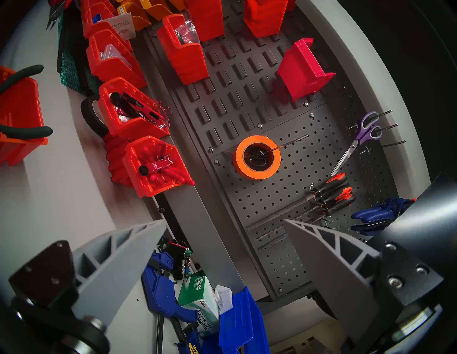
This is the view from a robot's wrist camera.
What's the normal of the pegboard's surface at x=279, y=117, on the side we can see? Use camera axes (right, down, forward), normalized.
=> [0.00, 0.01, -1.00]
